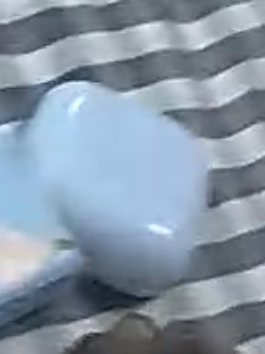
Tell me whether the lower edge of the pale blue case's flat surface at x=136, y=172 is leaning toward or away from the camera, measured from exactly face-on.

Toward.

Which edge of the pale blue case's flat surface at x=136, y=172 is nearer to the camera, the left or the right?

Left.

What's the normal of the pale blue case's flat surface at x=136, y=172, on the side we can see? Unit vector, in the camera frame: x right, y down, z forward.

x=0.39, y=-0.57, z=-0.72

